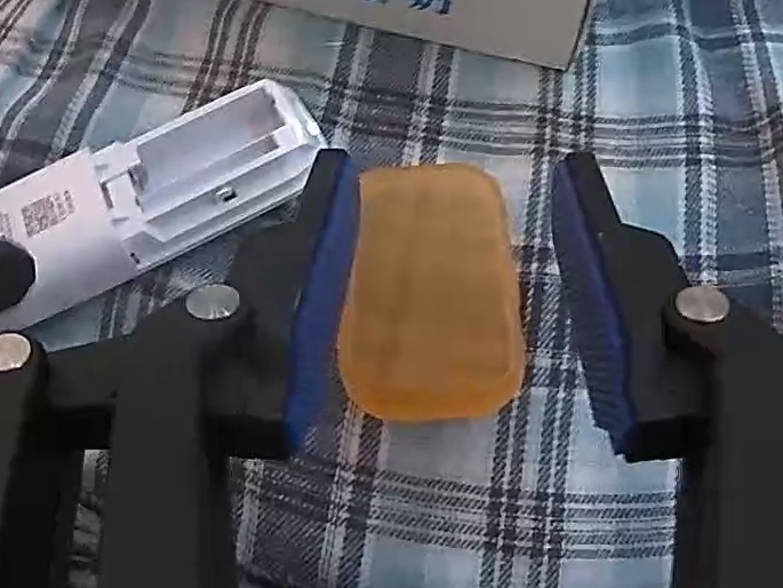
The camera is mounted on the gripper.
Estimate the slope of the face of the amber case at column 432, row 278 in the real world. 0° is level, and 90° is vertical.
4 degrees
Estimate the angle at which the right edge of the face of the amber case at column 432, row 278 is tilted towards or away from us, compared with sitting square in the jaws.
Towards by 4 degrees
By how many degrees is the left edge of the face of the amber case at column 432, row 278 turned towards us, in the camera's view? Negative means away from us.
-5
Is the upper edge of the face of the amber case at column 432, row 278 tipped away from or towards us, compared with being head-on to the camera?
Away
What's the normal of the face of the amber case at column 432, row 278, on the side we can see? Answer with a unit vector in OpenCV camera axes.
(-0.13, -0.29, -0.95)
